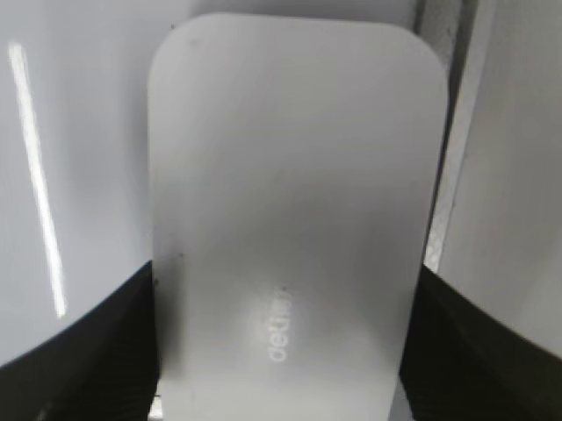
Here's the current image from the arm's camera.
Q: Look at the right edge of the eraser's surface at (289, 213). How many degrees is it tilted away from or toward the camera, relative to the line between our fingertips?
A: 2° toward the camera
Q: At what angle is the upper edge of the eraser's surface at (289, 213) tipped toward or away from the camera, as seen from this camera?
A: 18° toward the camera
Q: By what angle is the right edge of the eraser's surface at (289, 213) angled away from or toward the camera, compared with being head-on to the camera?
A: 1° away from the camera
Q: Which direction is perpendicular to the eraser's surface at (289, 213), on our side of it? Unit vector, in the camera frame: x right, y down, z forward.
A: (-0.01, 0.31, -0.95)
